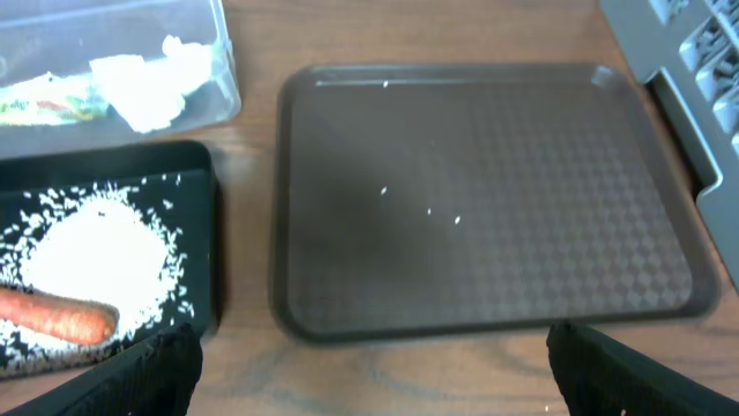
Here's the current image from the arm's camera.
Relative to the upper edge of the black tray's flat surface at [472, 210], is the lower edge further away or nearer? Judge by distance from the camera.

Nearer

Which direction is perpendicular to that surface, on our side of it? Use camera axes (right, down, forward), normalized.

[0.04, -0.41, -0.91]

